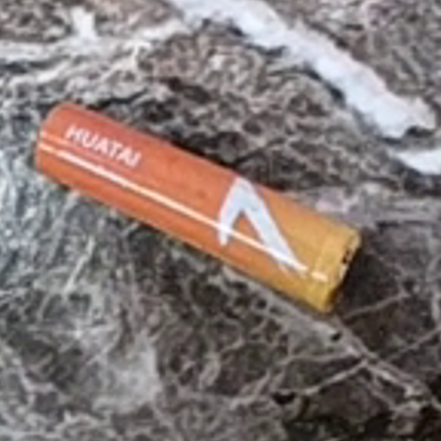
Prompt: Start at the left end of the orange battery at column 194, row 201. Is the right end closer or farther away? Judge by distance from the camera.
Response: Closer

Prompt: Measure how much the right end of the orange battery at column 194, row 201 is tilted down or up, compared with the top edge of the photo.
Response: 24° down

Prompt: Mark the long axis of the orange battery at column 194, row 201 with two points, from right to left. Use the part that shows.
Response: column 349, row 274 and column 38, row 133

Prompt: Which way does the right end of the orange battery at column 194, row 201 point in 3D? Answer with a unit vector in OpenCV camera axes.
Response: (0.89, 0.38, -0.24)

